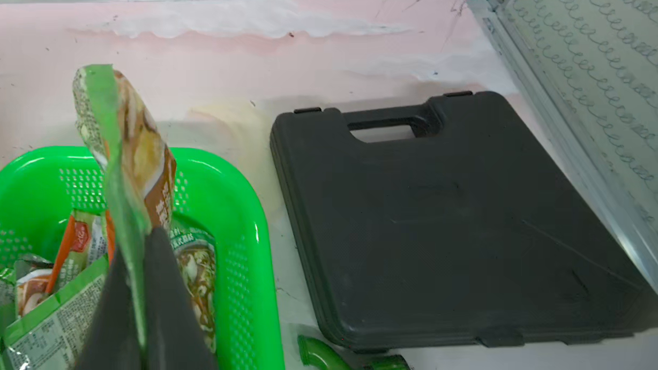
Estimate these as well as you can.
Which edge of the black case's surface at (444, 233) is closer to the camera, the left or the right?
left
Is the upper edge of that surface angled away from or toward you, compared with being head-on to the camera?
away
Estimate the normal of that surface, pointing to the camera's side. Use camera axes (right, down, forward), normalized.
[0.25, -0.37, -0.89]
